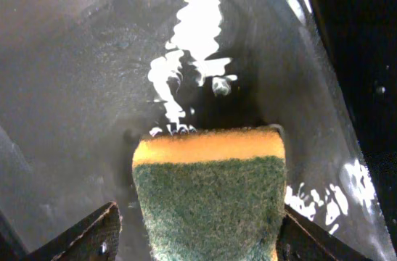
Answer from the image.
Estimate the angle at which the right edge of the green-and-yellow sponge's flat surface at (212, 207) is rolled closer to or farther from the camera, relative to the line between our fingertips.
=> 4° closer
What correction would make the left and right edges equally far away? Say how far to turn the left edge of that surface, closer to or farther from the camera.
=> turn it 1° closer to the camera
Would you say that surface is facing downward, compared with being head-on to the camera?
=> yes
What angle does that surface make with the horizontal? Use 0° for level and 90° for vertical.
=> 2°
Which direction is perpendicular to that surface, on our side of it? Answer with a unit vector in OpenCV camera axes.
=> [-0.06, 0.20, -0.98]
